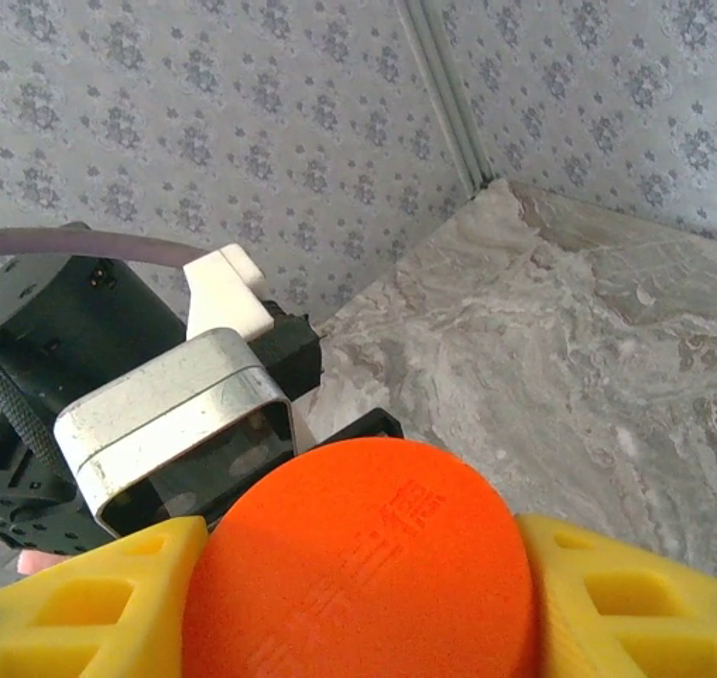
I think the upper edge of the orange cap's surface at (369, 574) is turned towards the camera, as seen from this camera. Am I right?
No

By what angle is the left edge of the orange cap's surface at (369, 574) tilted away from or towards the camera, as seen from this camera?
Away from the camera by 5°

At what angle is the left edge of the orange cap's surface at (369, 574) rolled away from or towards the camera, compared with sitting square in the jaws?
Away from the camera by 5°

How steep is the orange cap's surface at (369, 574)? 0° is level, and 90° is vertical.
20°

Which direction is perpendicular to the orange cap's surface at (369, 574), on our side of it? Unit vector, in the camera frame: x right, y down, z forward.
x=-0.10, y=-0.74, z=-0.66

